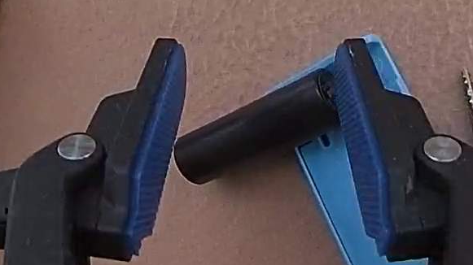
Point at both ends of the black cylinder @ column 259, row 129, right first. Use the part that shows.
column 338, row 89 and column 177, row 166
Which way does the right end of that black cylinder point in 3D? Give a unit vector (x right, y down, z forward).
[0.81, -0.40, -0.42]
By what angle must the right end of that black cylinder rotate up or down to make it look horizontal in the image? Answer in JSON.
{"turn": "down", "degrees": 26}
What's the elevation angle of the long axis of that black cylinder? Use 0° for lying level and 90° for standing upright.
2°.
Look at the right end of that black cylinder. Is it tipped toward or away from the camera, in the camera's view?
Toward.
